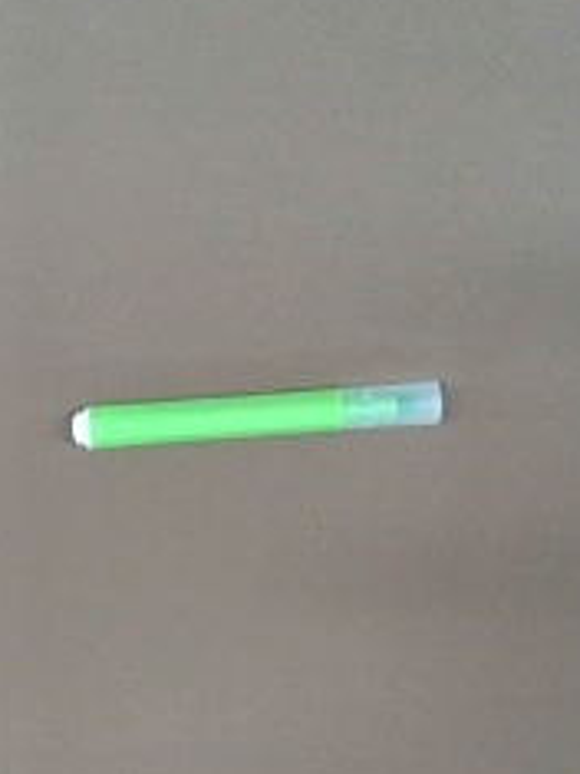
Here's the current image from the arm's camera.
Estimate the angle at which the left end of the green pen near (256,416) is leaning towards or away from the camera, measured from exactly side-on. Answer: 1° towards.
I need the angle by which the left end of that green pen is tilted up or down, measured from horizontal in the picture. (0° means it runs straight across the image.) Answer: 4° down.
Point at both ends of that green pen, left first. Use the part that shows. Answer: (73,428) and (443,403)
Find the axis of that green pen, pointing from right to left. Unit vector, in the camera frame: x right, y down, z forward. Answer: x=-1.00, y=0.06, z=-0.05
